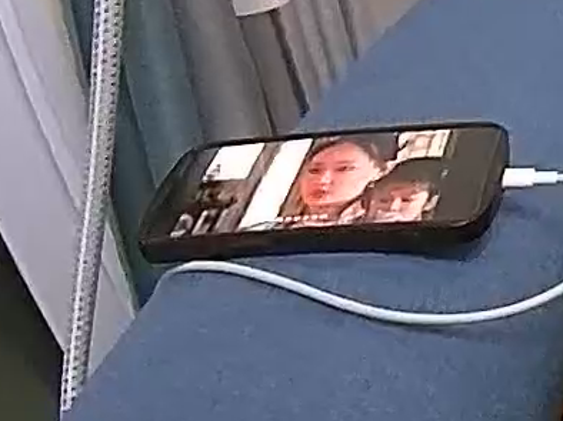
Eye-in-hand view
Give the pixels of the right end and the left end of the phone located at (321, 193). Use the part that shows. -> (508, 183) and (137, 209)
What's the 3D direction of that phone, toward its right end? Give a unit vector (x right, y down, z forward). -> x=0.92, y=-0.04, z=-0.38
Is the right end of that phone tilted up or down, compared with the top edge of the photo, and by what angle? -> up by 4°
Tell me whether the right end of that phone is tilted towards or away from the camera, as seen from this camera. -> towards
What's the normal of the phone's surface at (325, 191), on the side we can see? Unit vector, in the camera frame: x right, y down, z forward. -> x=-0.26, y=-0.80, z=-0.54
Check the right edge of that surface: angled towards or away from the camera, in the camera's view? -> towards
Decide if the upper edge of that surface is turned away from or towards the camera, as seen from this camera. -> away
